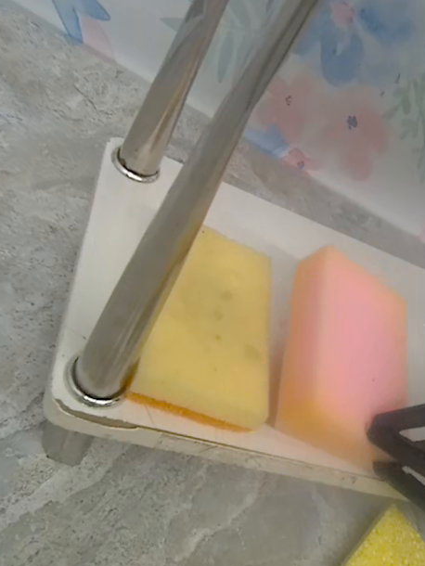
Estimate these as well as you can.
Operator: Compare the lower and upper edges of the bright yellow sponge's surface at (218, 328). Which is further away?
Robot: The upper edge
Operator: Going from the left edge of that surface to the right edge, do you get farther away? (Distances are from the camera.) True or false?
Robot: True
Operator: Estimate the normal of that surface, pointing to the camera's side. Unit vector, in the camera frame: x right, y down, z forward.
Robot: (0.40, -0.61, -0.68)
